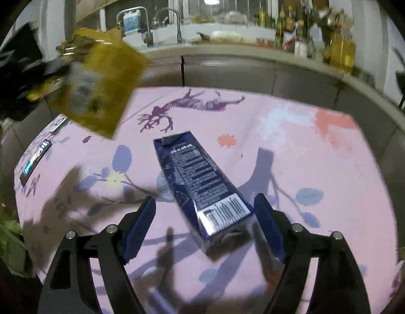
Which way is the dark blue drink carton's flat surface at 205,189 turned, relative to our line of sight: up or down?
up
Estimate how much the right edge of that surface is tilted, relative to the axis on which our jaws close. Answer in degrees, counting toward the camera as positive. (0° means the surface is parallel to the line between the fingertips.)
3
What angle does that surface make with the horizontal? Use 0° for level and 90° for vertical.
2 degrees
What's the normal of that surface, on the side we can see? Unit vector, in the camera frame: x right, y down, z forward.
x=-0.05, y=-0.69, z=-0.72
